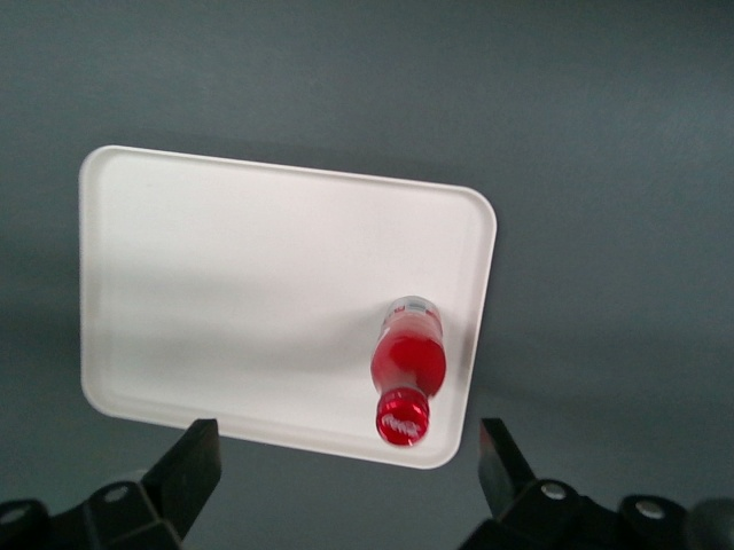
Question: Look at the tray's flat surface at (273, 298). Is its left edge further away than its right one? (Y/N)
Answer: Y

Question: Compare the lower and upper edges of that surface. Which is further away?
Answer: lower

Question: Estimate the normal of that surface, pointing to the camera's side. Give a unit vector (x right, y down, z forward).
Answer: (-0.09, 0.17, -0.98)

